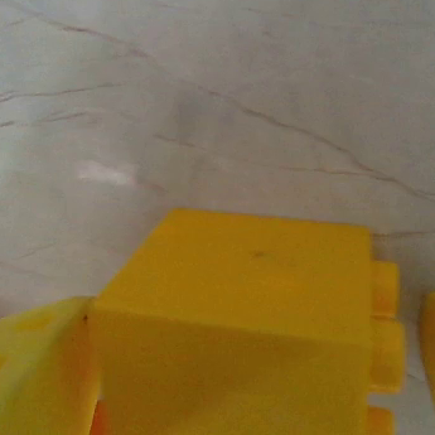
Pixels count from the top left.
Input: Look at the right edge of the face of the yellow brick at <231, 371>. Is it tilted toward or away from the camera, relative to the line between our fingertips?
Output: Toward.
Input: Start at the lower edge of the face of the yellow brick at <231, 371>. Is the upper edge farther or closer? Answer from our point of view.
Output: Closer.
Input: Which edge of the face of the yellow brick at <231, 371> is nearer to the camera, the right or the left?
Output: Right.
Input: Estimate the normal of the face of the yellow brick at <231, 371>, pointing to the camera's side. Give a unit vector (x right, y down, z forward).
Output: x=-0.25, y=0.43, z=-0.87
